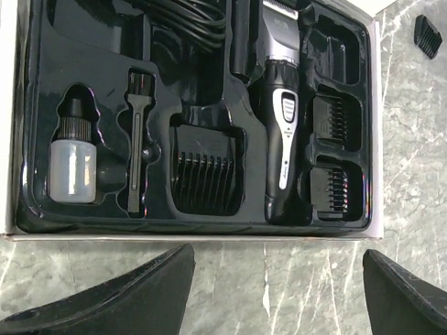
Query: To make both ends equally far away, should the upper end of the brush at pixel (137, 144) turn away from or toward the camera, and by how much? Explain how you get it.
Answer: Ends: upper (141, 72); lower (133, 212)
Axis, lower to upper (right, down, forward): x=0.05, y=-0.98, z=0.18
Result: Turn it toward the camera by 13°
